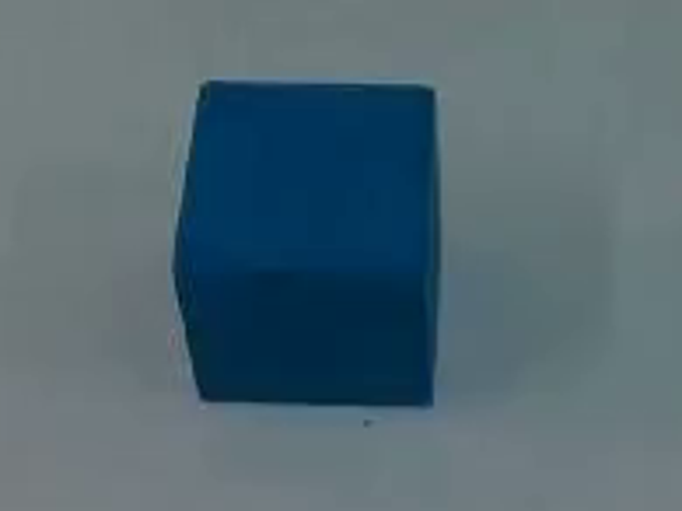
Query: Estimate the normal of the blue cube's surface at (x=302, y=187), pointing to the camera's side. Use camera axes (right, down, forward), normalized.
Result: [-0.05, -0.61, -0.79]
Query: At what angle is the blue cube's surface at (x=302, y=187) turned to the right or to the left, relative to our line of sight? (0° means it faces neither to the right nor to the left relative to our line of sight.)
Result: 5 degrees to the left
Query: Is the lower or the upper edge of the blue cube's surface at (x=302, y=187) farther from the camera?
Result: the upper edge
